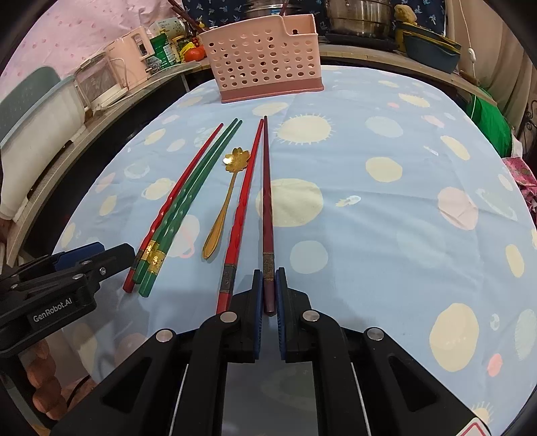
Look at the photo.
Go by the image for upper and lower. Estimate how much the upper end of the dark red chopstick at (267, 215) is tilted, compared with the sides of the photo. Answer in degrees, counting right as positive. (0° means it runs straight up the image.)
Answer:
-1
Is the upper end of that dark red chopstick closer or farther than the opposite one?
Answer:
Farther
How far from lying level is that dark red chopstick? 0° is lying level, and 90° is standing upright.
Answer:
1°
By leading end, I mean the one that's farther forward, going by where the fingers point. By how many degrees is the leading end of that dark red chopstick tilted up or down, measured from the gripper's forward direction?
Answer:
39° up
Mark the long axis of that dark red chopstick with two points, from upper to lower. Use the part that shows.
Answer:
(265, 115) and (269, 316)
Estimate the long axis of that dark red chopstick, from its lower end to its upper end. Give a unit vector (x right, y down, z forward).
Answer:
[-0.02, -0.79, 0.62]
